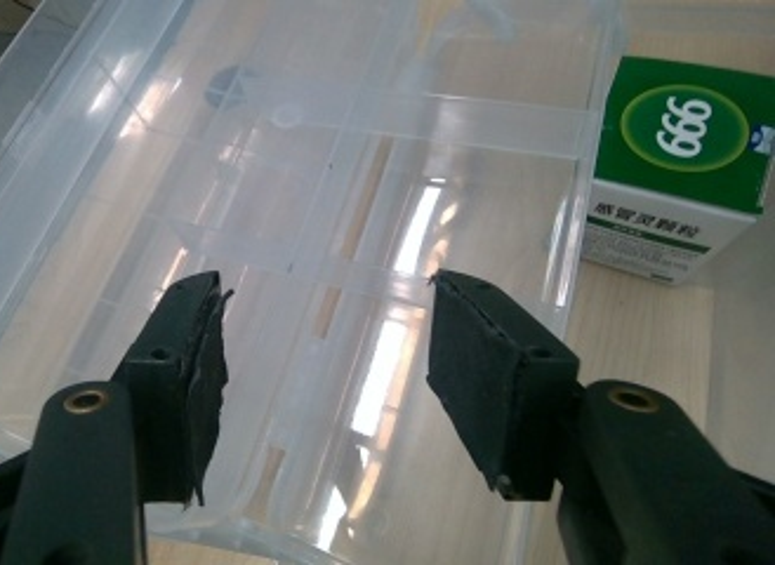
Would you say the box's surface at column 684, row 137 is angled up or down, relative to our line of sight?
up

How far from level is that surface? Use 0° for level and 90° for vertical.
1°

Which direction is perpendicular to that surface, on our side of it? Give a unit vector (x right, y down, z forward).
[-0.06, -0.41, -0.91]

